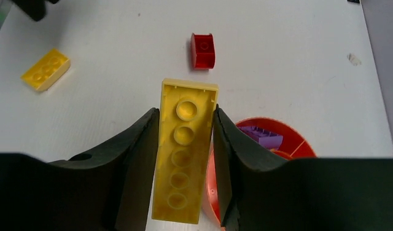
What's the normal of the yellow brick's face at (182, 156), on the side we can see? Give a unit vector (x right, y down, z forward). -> [0.04, 0.28, -0.96]
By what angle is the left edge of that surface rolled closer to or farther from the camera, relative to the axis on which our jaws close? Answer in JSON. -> {"direction": "closer", "degrees": 3}
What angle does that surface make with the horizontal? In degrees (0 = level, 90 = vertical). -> 31°.
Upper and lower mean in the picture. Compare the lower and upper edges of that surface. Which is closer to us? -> The upper edge.
